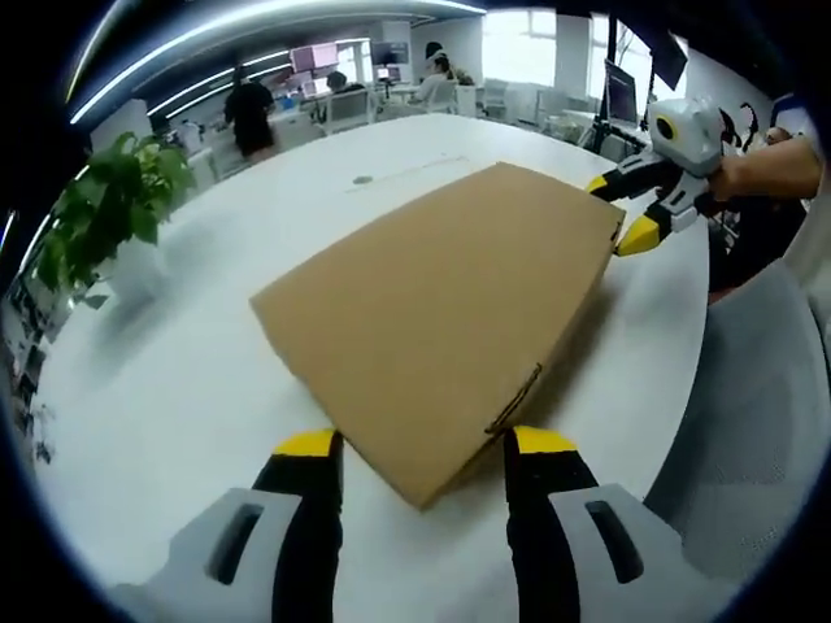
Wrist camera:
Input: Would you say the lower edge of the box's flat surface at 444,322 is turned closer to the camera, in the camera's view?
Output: yes
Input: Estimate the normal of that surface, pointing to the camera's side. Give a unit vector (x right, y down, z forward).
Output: (-0.06, -0.63, -0.77)
